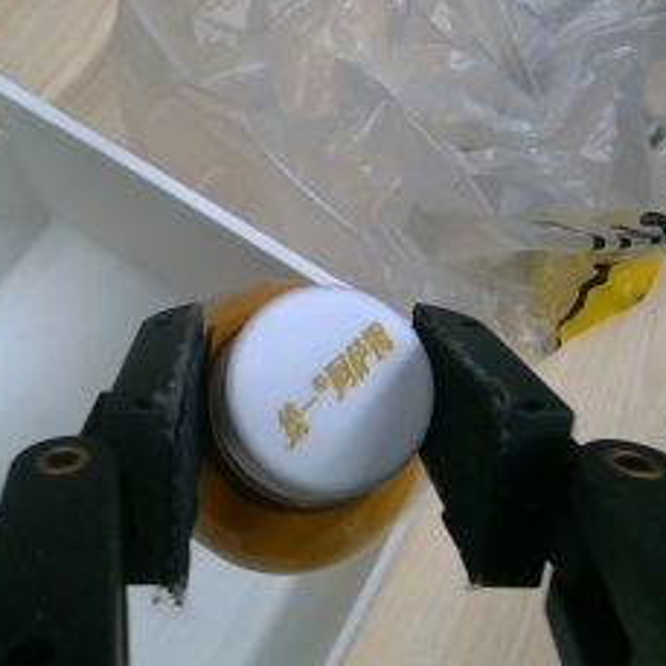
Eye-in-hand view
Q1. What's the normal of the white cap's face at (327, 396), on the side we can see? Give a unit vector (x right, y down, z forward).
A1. x=0.31, y=-0.21, z=-0.93

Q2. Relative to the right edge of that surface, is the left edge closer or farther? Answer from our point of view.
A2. closer

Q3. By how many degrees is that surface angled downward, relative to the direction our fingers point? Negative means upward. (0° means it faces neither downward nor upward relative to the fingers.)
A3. -31

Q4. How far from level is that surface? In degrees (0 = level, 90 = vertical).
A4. 6 deg

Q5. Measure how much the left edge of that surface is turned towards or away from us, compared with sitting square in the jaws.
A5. towards by 11 deg

